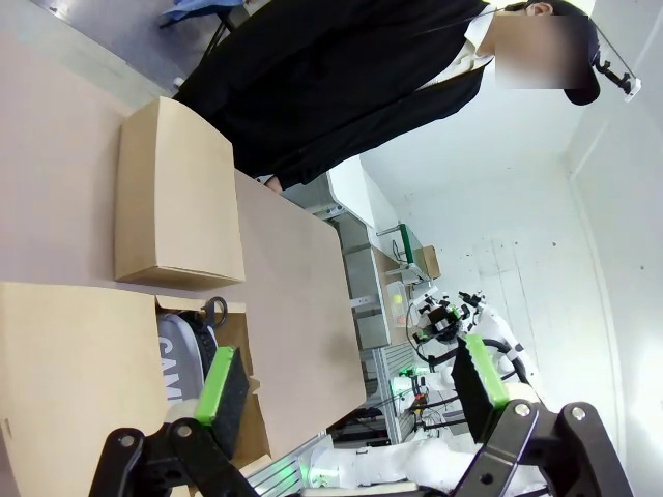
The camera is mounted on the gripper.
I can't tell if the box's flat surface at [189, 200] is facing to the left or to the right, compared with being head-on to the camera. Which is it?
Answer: right
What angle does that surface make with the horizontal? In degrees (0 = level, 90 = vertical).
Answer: 2 deg
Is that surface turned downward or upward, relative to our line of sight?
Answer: up
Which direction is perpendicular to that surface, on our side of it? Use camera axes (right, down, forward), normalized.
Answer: x=0.92, y=-0.23, z=-0.32
